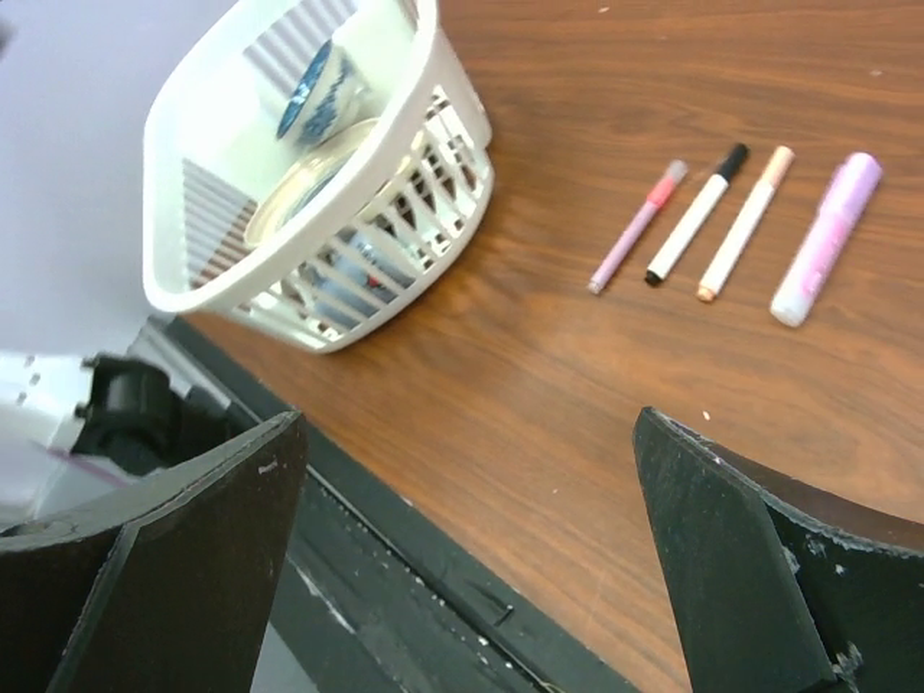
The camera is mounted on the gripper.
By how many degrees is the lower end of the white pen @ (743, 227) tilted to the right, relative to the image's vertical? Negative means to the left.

-29

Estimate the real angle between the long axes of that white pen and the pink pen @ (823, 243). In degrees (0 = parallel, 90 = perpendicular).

2°

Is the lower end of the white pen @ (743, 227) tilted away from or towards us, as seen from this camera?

towards us

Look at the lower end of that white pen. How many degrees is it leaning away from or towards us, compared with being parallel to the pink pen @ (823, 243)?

0°

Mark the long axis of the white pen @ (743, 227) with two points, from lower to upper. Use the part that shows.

(702, 300) and (788, 147)

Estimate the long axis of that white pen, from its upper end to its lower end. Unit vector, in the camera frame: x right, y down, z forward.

(-0.52, 0.85, -0.09)

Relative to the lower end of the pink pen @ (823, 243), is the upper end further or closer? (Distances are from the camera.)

further

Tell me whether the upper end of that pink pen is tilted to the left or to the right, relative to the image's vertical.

to the right

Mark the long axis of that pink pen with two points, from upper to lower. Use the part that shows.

(868, 154) and (782, 323)

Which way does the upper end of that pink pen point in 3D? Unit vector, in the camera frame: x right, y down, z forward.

(0.50, -0.86, 0.09)

